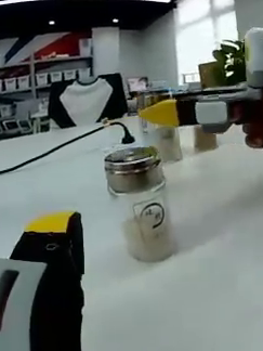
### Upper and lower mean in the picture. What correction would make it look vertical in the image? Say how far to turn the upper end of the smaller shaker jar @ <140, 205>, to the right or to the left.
Turn it 15 degrees right

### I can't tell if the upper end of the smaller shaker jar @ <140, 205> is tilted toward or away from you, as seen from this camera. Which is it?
Toward

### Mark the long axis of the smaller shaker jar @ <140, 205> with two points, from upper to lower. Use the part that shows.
<127, 148> and <157, 260>

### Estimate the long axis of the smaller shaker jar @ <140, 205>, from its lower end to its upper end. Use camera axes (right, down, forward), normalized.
[-0.21, -0.94, -0.27]

